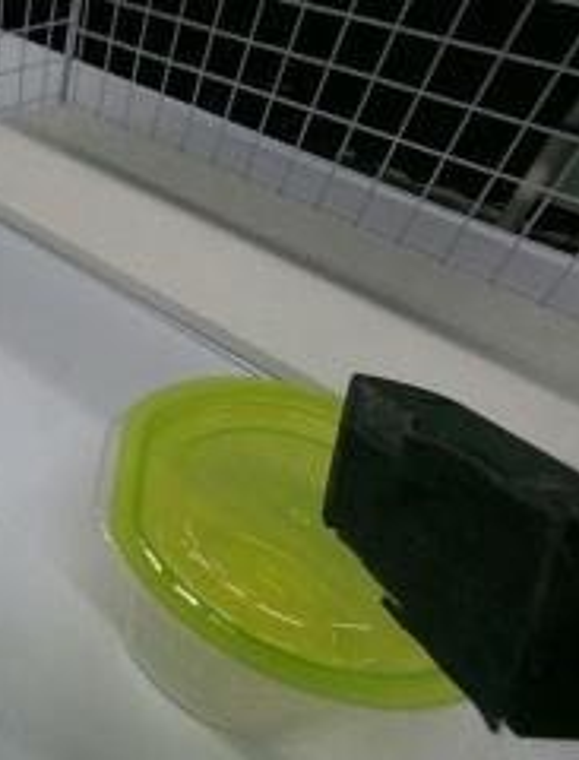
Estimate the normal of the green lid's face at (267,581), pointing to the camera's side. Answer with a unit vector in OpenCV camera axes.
(0.28, -0.83, -0.48)
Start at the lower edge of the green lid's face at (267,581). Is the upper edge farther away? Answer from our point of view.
yep
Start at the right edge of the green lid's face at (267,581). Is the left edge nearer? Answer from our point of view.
yep
